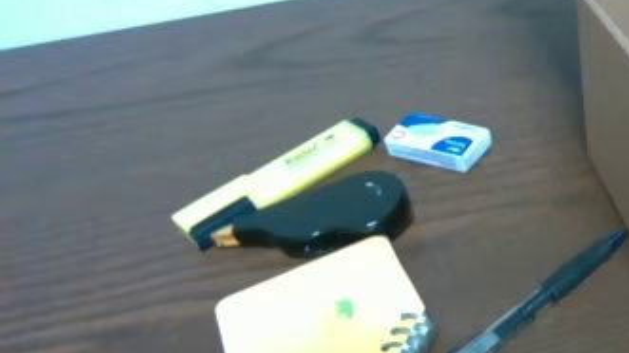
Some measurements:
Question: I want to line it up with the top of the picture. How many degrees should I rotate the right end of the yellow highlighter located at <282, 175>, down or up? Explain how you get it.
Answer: Ends: right <374, 125>; left <181, 230>
Result: turn it 29 degrees down

